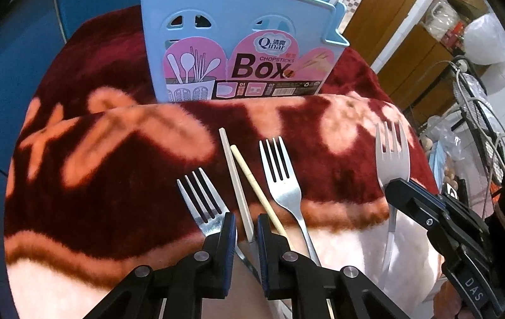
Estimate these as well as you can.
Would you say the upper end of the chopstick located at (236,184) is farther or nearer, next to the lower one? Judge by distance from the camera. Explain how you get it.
Ends: upper (221,127); lower (253,241)
Axis, lower to upper (right, down, forward): [-0.29, -0.87, 0.40]
Result: Farther
